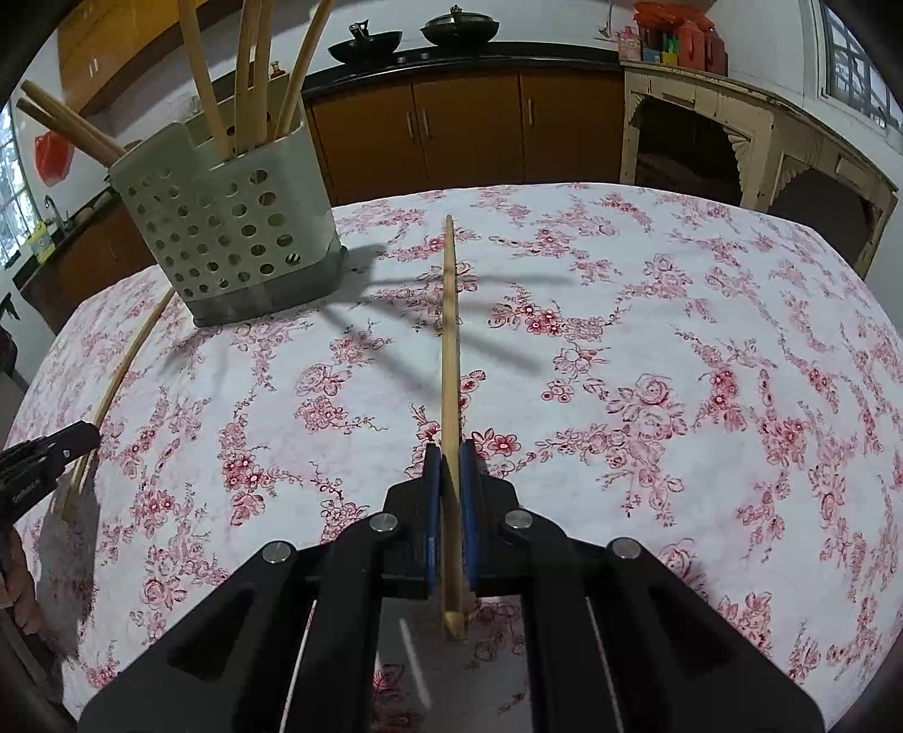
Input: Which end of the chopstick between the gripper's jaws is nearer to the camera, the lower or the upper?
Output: the lower end
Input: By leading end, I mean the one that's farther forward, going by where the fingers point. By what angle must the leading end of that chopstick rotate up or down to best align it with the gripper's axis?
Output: turn it 35 deg down
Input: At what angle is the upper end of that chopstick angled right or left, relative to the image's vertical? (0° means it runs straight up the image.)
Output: 0 deg
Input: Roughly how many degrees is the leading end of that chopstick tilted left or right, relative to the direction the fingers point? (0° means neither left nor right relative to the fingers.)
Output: 0 deg
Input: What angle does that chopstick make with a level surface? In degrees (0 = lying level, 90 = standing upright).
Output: 0 deg
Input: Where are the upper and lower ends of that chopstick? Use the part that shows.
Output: (449, 216) and (452, 639)
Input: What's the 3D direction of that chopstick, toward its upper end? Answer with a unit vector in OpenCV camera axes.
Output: x=-0.01, y=-0.77, z=0.64
